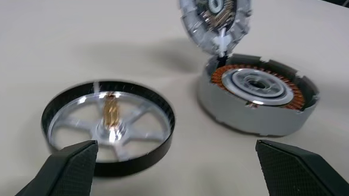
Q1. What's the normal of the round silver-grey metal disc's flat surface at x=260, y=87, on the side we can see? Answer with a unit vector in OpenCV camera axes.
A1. x=0.13, y=-0.82, z=-0.56

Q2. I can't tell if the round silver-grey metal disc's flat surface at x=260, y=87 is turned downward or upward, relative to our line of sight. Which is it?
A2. Up

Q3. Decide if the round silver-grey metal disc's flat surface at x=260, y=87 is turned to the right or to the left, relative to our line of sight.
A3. Right

